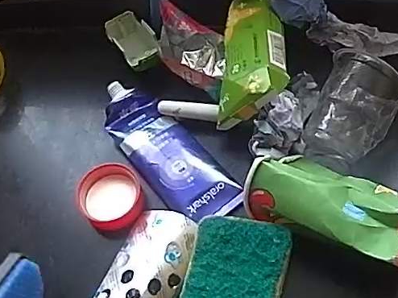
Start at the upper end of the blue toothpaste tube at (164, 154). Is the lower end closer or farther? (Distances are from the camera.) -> Closer.
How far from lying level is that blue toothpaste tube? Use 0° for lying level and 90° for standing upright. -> 5 degrees.
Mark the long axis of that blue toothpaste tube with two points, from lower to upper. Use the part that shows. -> (225, 219) and (105, 87)
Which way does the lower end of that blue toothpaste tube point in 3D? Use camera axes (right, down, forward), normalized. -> [0.64, 0.65, -0.41]
